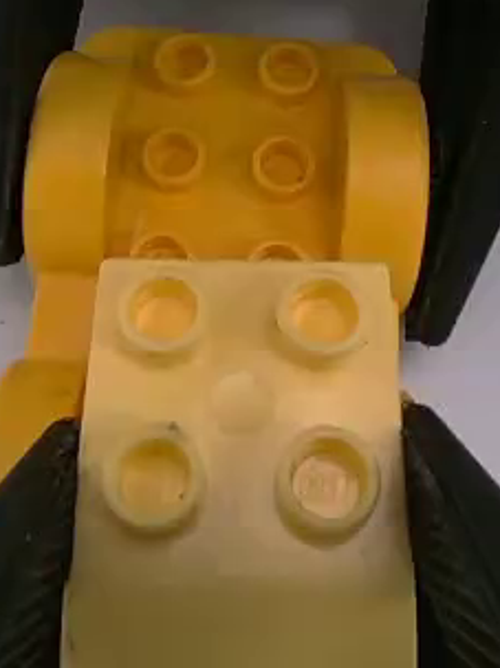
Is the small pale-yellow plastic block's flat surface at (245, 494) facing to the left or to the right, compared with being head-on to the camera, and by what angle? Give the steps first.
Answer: Normal (right, down, forward): (0.00, -0.25, -0.97)
Result: 0 degrees
